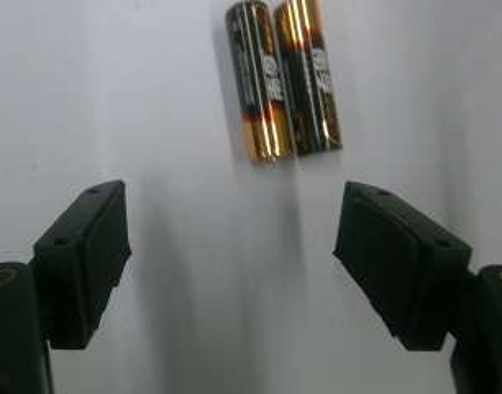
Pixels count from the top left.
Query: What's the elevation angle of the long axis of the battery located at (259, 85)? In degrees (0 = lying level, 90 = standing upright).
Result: 2°
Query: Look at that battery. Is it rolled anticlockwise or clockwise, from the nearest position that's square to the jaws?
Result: anticlockwise
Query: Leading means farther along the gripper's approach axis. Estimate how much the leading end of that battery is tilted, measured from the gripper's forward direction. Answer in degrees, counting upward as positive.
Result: 70
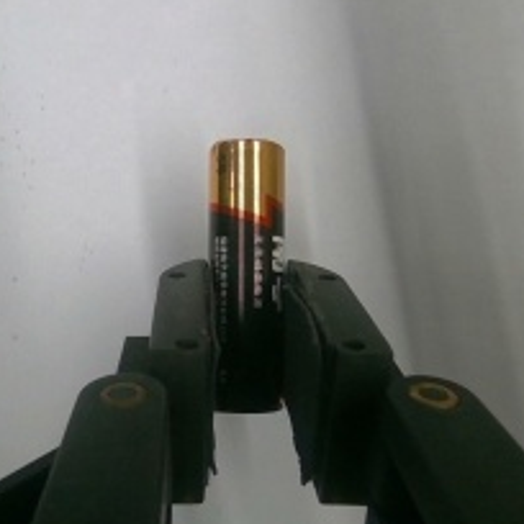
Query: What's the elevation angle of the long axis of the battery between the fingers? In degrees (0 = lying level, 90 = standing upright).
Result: 12°
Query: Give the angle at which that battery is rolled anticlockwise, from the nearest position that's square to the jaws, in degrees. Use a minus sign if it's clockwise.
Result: 2
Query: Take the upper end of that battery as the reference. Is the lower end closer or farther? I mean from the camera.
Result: farther
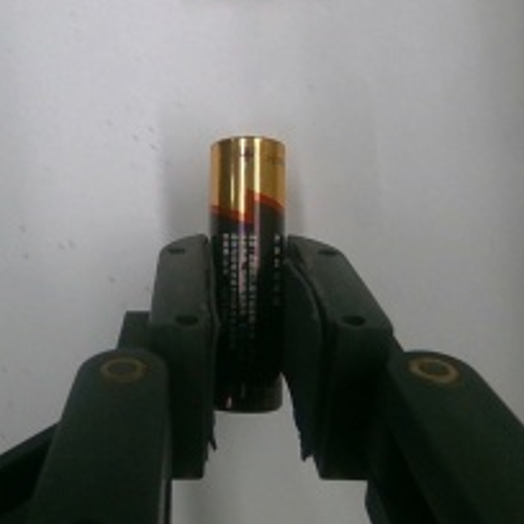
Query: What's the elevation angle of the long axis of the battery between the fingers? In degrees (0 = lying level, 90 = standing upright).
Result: 2°
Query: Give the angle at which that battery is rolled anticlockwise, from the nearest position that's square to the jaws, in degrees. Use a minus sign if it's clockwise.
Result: 0
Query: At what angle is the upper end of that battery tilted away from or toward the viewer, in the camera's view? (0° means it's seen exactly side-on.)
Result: 3° toward the viewer
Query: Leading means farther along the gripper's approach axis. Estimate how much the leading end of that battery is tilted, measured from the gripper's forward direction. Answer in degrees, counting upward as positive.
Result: 74
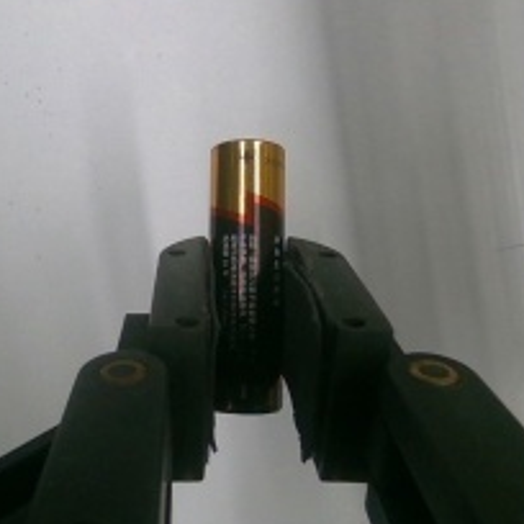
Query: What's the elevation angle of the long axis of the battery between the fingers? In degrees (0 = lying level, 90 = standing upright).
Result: 9°
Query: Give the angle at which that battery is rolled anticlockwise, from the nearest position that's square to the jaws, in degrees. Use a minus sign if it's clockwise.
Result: -1
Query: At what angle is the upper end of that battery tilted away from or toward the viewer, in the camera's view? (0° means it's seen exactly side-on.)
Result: 5° away from the viewer
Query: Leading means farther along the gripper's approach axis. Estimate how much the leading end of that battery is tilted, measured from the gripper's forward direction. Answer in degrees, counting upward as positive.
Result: 67
